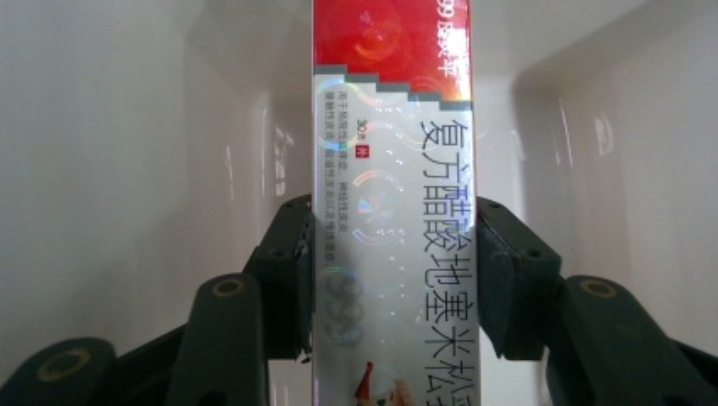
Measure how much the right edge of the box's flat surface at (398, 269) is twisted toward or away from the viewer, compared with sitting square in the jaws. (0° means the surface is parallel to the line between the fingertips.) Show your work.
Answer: Normal (right, down, forward): [0.00, -0.07, -1.00]
Line between the fingertips: [1.00, 0.01, 0.01]
Result: Toward the viewer by 1 degree.
